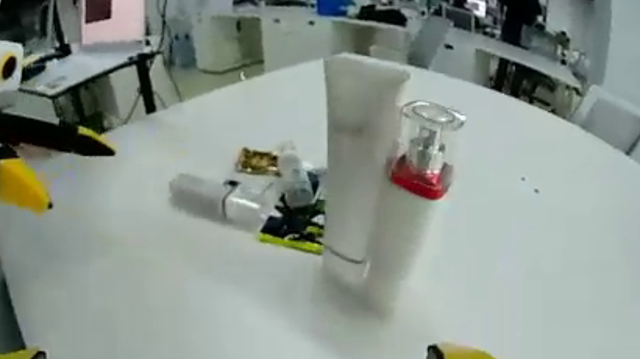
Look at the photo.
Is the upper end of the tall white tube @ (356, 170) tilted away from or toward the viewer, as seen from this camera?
toward the viewer
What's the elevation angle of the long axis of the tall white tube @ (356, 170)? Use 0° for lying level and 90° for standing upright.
86°
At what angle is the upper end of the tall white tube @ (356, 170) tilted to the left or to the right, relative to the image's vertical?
5° to the right
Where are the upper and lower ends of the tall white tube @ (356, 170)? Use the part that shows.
(361, 56) and (340, 283)
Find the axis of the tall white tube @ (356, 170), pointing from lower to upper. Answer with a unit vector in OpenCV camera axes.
[0.04, -0.88, -0.47]
